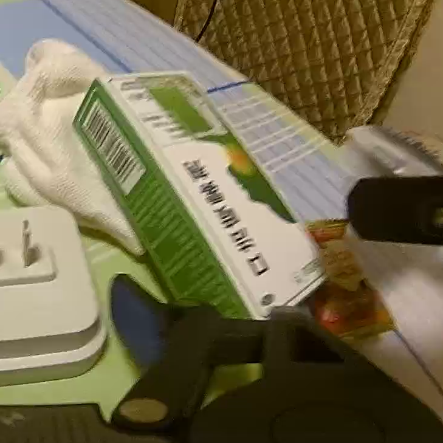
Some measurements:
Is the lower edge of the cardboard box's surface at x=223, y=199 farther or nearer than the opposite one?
nearer

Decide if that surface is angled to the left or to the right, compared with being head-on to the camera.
to the right

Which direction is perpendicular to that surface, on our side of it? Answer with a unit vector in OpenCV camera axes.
x=0.56, y=-0.53, z=-0.64

